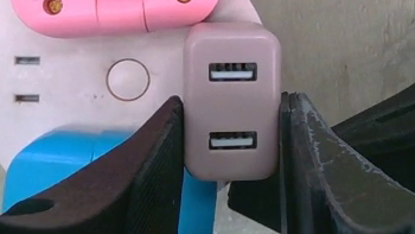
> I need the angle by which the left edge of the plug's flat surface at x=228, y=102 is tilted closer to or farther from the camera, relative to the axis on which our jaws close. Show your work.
Normal (right, down, forward): [-0.07, 0.25, -0.97]
Line between the fingertips: [0.99, 0.02, -0.10]
Result: 2 deg closer to the camera.
